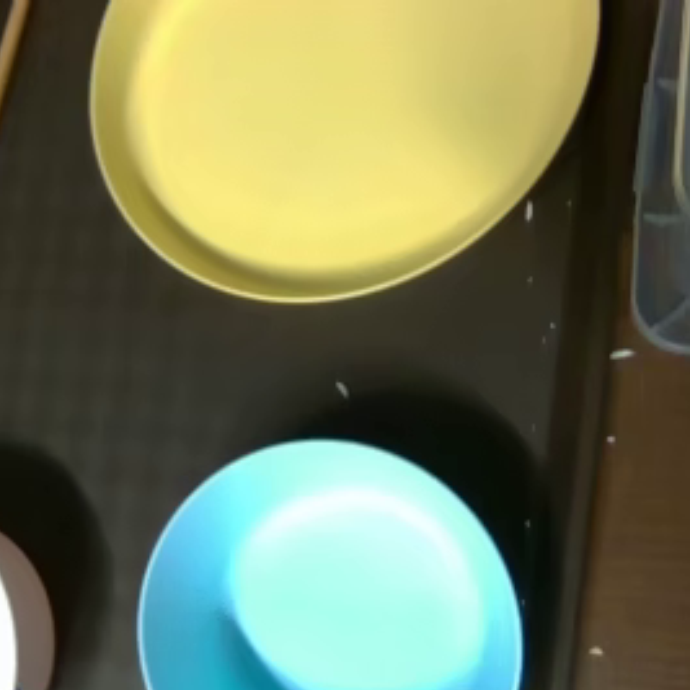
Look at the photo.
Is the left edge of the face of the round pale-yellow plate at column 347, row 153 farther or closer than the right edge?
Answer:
Farther.
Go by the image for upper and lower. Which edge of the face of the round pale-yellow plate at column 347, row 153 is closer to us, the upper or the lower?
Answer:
Lower.
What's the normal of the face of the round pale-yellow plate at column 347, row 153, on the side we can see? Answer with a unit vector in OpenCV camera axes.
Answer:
x=-0.21, y=-0.20, z=-0.96
